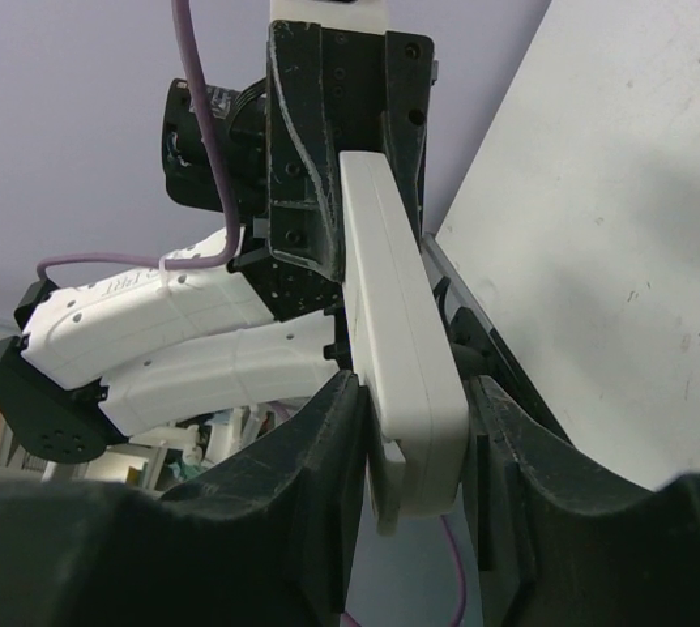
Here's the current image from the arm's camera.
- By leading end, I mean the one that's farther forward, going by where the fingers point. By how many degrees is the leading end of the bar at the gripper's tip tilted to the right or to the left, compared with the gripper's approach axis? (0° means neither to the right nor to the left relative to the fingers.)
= left by 11°
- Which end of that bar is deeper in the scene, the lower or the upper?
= upper
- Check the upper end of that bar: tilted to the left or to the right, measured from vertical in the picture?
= left
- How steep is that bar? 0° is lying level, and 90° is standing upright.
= 3°
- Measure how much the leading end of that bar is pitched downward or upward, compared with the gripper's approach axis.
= down by 9°
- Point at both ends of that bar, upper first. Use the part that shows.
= (356, 150) and (445, 508)
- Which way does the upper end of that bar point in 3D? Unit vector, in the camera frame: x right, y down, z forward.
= x=-0.10, y=-0.64, z=0.76
